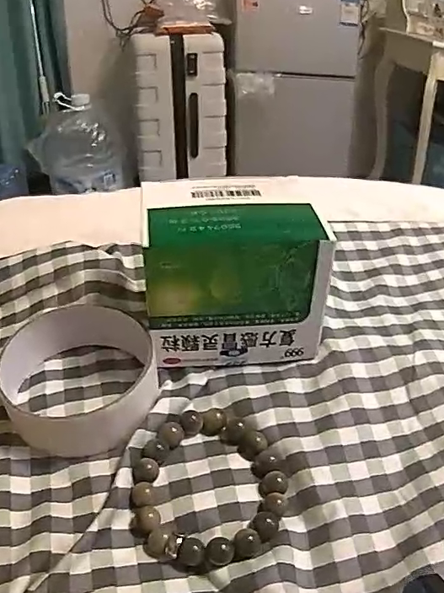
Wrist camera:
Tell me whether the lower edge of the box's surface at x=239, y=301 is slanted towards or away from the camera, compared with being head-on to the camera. Away from the camera.
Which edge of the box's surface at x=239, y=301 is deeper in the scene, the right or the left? The right edge.
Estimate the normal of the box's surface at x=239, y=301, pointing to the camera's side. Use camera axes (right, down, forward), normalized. x=0.13, y=0.56, z=-0.82
